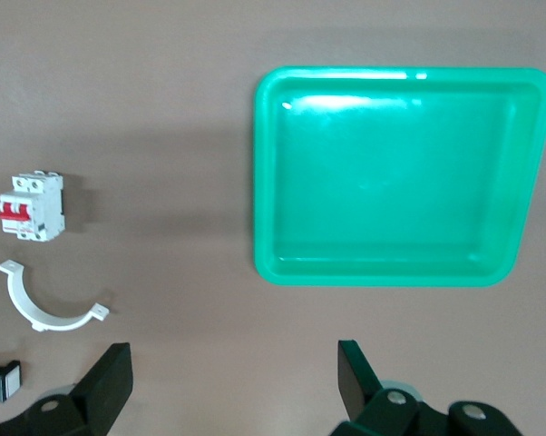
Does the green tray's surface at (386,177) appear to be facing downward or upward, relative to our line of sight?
Downward

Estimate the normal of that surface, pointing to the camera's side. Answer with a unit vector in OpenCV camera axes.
(0.03, 0.29, -0.96)

